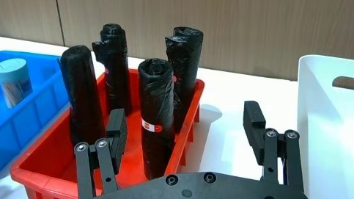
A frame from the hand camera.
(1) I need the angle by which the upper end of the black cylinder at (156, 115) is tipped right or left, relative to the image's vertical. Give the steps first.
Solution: Ends: upper (156, 59); lower (157, 178)
Result: 0 deg
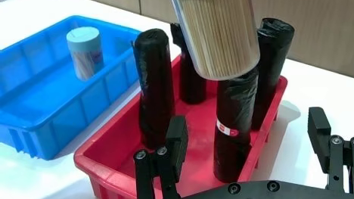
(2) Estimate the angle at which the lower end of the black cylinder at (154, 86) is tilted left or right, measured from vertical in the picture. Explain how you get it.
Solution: Ends: lower (157, 148); upper (152, 29)
Result: right by 2 deg
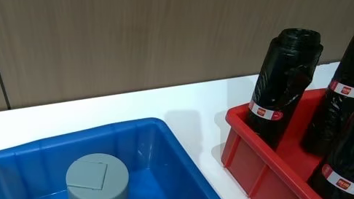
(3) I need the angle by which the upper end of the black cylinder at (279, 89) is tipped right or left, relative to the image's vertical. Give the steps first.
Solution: Ends: upper (305, 29); lower (257, 142)
Result: right by 23 deg
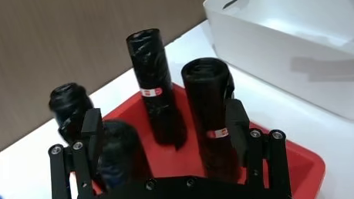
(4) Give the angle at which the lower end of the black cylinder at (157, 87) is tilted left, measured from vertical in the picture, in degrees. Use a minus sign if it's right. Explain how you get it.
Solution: Ends: lower (173, 149); upper (141, 30)
Result: -15
